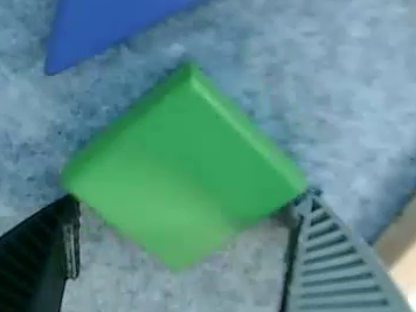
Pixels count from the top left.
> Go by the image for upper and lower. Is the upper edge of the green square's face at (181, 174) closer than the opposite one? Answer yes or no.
Yes.
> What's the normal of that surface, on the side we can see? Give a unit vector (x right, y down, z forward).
x=0.09, y=0.58, z=-0.81
